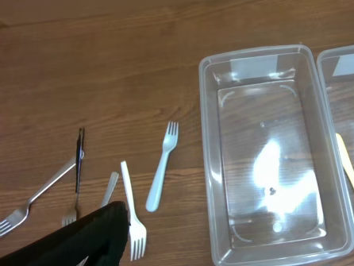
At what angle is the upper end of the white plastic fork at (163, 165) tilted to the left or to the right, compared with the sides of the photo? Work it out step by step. Ends: upper (175, 122); lower (149, 211)
Result: 16 deg right
